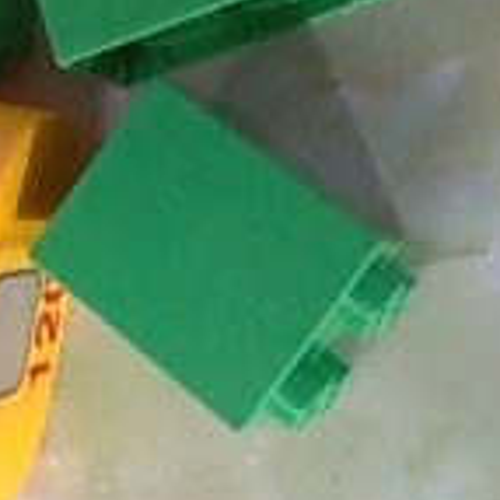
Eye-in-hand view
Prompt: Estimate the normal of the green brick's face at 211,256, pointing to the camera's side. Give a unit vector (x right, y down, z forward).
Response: x=-0.22, y=0.00, z=-0.97

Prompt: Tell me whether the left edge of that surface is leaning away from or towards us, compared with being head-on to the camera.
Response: away

